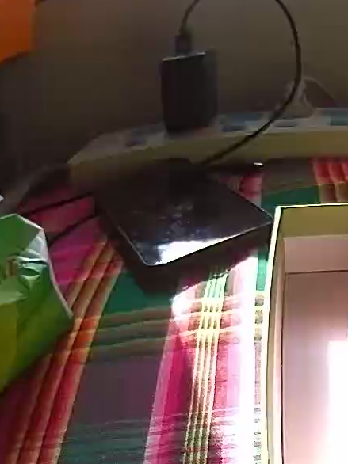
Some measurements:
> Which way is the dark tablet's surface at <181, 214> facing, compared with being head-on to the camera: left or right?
left
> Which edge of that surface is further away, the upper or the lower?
upper
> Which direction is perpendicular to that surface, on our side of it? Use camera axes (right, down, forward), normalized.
[-0.20, -0.88, -0.43]
